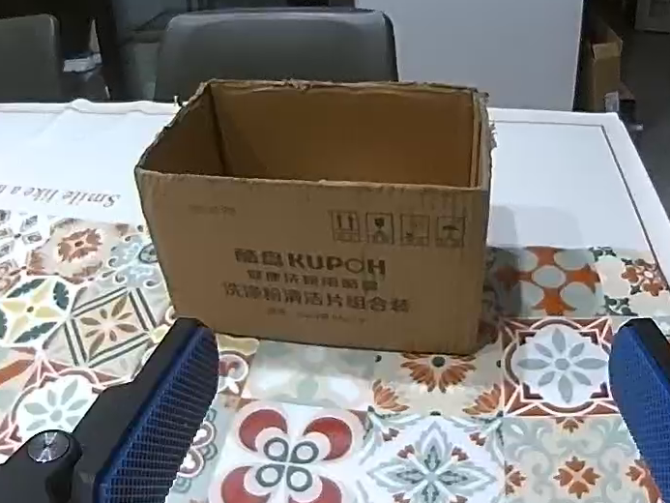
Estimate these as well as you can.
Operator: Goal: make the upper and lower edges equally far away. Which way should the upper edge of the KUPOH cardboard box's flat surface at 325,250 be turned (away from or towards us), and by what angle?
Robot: turn it 42° away from us
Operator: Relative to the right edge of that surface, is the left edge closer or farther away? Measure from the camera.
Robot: farther away
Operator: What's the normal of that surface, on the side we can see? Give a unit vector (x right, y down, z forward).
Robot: (-0.18, 0.65, -0.73)
